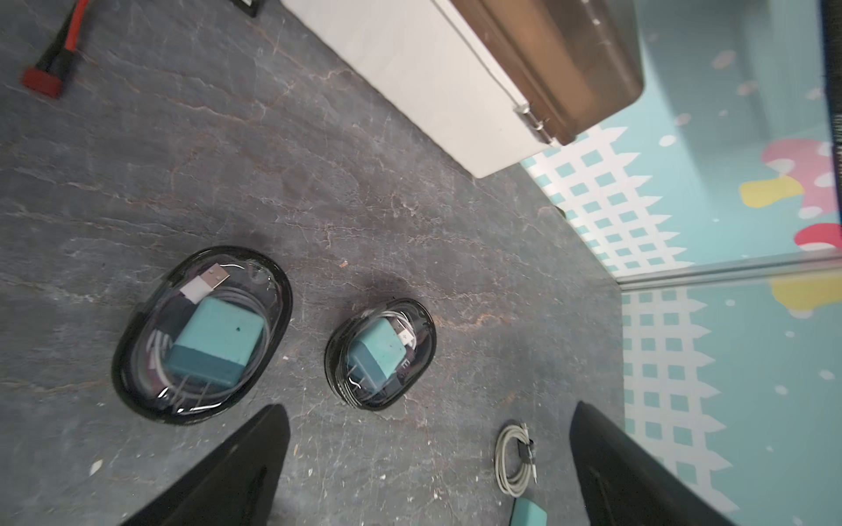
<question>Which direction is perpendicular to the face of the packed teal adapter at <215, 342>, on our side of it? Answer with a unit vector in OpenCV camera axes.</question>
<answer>[0.56, -0.25, -0.79]</answer>
